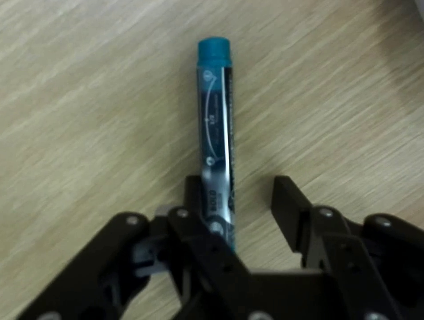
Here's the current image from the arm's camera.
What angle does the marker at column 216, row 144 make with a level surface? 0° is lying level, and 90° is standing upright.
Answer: 6 degrees.
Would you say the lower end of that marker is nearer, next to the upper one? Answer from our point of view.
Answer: Nope.
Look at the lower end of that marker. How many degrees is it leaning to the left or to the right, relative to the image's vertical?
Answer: Right by 1 degree.
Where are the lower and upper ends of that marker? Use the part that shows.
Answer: column 217, row 248 and column 214, row 37
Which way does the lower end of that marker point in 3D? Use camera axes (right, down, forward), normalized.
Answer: (0.02, 0.98, 0.18)
